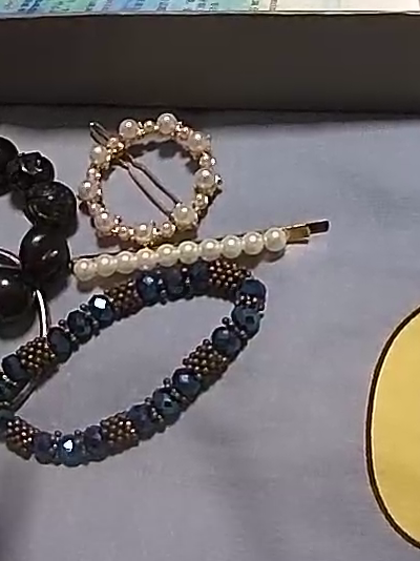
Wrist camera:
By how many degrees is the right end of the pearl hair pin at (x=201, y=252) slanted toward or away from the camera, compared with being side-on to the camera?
4° toward

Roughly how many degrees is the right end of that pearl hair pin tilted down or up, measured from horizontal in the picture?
9° up

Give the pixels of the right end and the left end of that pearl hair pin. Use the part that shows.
(x=330, y=230) and (x=72, y=269)

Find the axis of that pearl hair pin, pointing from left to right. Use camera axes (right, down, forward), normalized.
(0.99, -0.15, -0.06)

